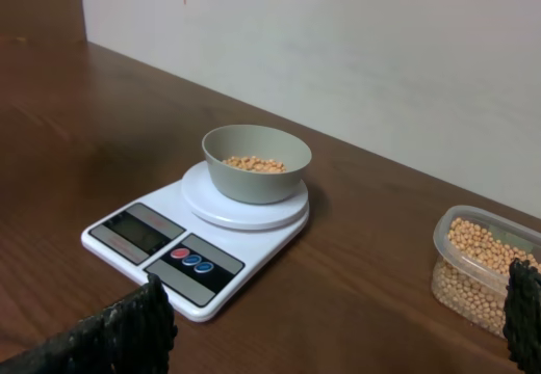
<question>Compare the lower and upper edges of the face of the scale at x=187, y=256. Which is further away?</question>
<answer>upper</answer>
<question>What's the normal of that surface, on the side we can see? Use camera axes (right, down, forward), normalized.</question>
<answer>(0.06, -0.80, -0.60)</answer>
